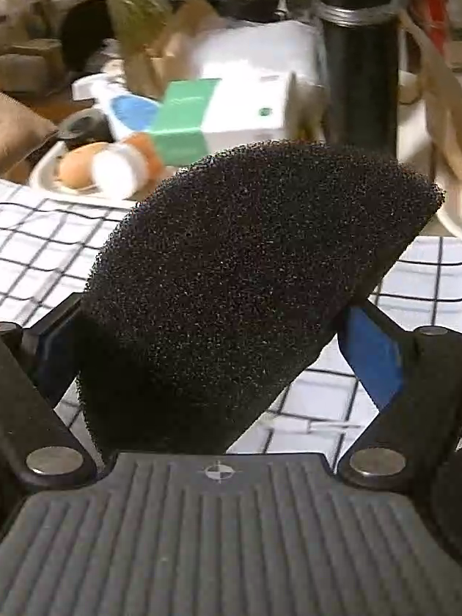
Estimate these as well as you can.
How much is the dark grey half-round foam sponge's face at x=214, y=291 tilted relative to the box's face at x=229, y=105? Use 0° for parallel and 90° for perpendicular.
39 degrees.
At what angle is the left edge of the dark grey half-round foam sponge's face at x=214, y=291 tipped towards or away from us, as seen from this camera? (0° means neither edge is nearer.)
0 degrees.
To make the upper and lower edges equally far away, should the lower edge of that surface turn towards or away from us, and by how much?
Turn it towards us by 2 degrees.
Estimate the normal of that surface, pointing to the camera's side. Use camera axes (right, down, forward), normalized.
[0.03, 0.06, -1.00]
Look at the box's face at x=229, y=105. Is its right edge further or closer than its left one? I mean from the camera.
Closer.
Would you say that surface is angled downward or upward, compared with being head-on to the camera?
Upward.
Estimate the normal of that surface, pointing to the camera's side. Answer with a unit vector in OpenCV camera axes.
[-0.26, -0.52, -0.81]
